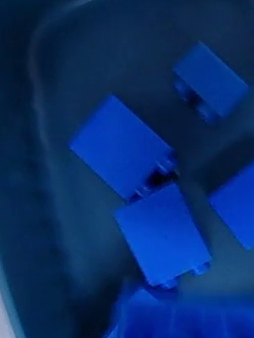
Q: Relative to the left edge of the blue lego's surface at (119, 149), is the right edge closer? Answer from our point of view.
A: Yes.
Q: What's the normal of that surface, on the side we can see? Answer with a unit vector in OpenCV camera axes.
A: (-0.19, -0.04, -0.98)
